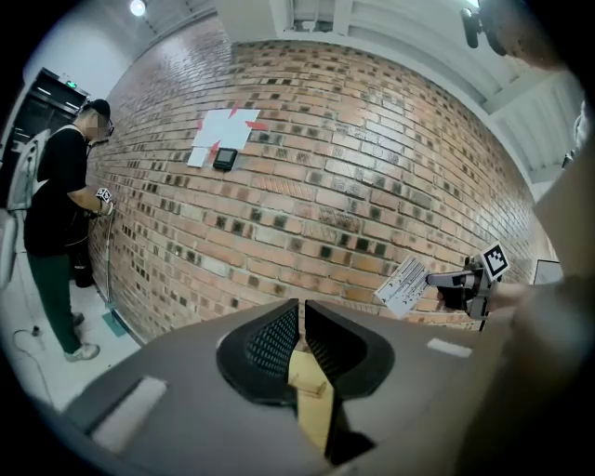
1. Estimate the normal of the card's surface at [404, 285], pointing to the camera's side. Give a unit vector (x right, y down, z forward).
(-0.45, -0.13, -0.88)
